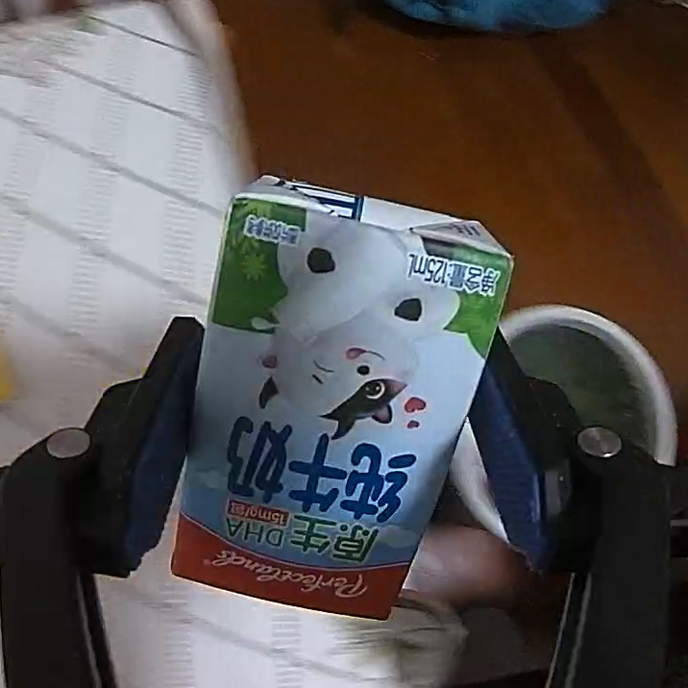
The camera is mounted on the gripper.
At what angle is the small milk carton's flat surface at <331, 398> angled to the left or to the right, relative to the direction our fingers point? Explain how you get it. Normal (right, down, forward): (-0.02, 0.32, -0.95)
Fingers: (-0.03, -0.53, 0.85)
Result: Left by 3 degrees
